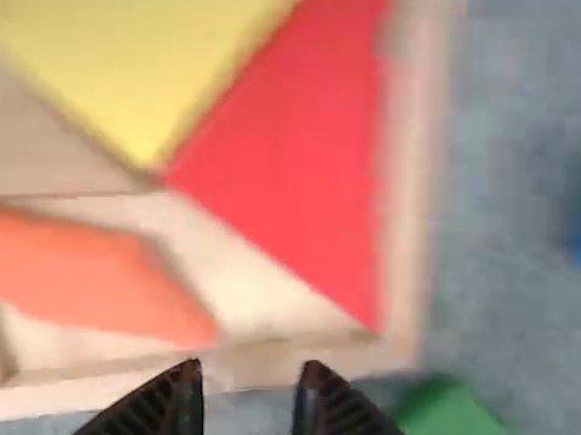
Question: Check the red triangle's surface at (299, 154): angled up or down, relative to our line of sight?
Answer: Down

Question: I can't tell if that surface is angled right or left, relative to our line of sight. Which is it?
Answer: Right

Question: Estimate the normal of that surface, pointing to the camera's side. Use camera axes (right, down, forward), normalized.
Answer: x=0.14, y=0.33, z=-0.93

